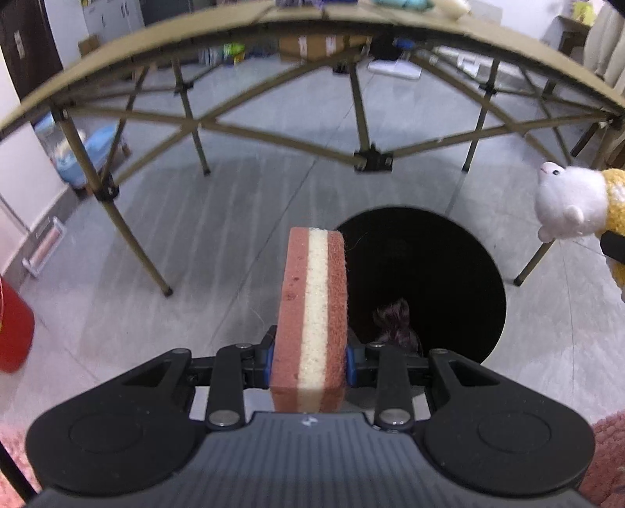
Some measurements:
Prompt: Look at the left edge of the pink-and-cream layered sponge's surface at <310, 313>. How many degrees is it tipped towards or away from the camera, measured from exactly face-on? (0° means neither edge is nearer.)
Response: towards by 4 deg

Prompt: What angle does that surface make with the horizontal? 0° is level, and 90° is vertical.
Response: 12 deg

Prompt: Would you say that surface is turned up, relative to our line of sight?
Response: yes

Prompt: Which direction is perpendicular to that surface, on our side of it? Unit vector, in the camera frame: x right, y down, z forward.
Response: (0.06, -0.73, -0.68)

